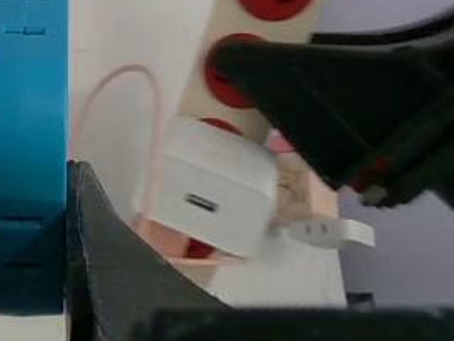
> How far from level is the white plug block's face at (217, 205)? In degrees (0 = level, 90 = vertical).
71 deg
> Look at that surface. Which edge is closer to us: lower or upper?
the upper edge
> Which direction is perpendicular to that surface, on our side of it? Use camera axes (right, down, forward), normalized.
[-0.11, 0.30, -0.95]
